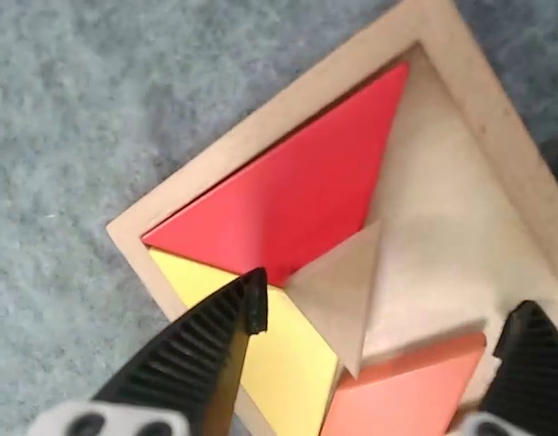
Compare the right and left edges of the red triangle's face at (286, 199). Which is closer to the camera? right
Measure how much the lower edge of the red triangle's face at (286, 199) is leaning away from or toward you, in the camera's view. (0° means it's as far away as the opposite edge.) away by 18°
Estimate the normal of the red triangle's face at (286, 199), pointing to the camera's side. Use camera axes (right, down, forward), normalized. [-0.22, 0.35, -0.91]
